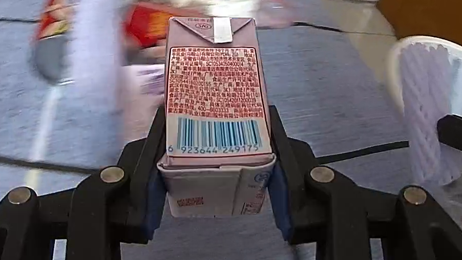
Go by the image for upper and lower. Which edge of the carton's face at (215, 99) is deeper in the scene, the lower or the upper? The upper edge
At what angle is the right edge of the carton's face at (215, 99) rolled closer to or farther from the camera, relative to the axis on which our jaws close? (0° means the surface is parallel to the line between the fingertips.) Farther from the camera by 4 degrees
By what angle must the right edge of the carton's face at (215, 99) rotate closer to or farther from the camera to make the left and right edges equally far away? Turn it closer to the camera by 5 degrees
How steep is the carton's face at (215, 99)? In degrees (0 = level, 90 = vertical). 7 degrees
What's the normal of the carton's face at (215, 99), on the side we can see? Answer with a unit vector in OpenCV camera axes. [0.11, -0.51, -0.86]
